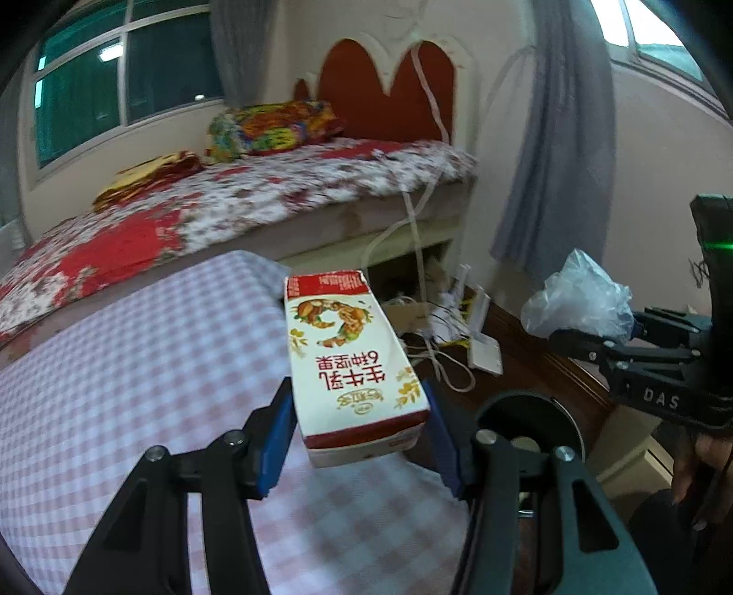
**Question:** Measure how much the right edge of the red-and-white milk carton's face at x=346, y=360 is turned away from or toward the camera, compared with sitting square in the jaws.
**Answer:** 1° away

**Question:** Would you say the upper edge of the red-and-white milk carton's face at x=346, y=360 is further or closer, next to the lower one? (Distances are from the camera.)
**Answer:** further

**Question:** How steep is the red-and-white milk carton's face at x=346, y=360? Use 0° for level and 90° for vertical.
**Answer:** 6°

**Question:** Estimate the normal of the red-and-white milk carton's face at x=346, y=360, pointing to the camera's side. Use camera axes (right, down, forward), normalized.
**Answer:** (0.04, -0.75, -0.66)

